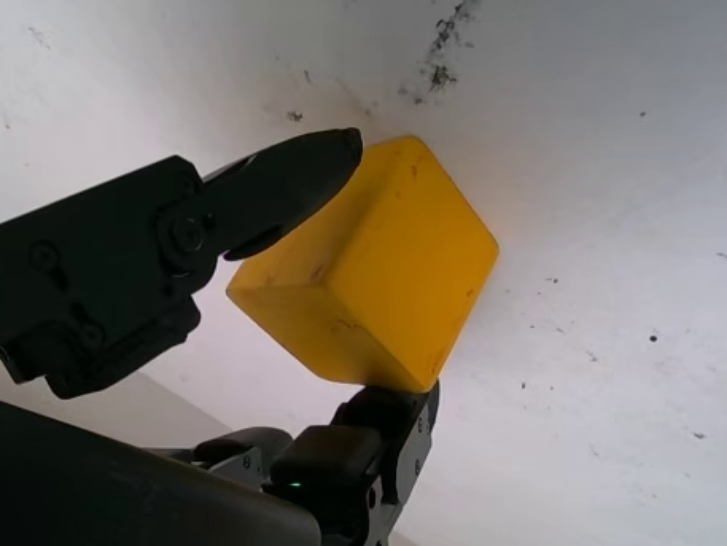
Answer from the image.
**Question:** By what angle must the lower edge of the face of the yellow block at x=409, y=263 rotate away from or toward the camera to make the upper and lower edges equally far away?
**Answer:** Turn it away from the camera by 1 deg

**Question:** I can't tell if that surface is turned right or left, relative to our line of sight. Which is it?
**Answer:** Right

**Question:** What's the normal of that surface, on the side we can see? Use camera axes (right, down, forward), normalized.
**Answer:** [0.66, -0.01, -0.75]

